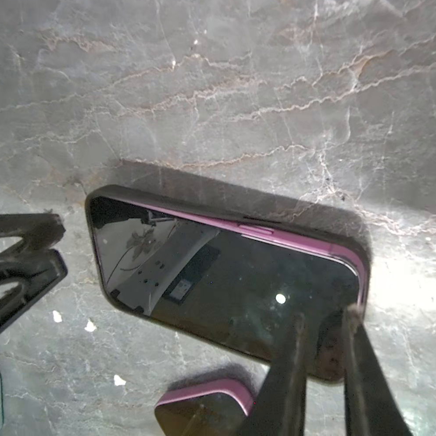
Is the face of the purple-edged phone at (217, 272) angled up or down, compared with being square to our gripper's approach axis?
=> up
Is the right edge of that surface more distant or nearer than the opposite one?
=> nearer
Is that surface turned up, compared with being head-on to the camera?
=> no
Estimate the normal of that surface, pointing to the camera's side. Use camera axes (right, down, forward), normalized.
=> x=-0.54, y=0.41, z=-0.73
